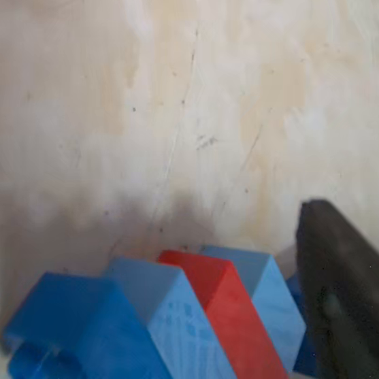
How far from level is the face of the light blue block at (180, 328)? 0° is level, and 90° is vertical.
2°
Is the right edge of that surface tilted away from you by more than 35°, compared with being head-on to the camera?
yes
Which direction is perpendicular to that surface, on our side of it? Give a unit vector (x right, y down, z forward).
[0.76, 0.04, -0.65]
